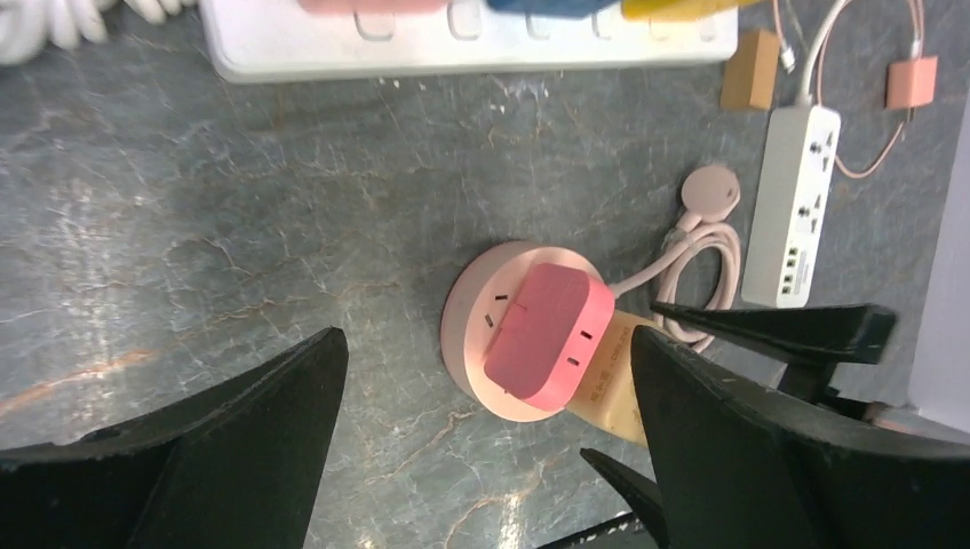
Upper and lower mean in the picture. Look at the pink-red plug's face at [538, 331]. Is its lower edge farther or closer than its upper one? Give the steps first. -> Normal (right, down, forward): (-0.75, -0.40, -0.53)
Result: closer
